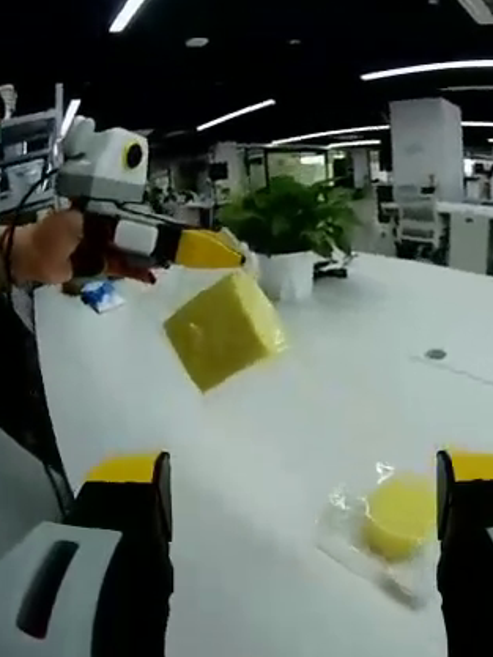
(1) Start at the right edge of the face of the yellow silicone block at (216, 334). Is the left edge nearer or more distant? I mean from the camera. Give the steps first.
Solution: Normal (right, down, forward): [-0.48, 0.19, -0.86]
Result: More distant.
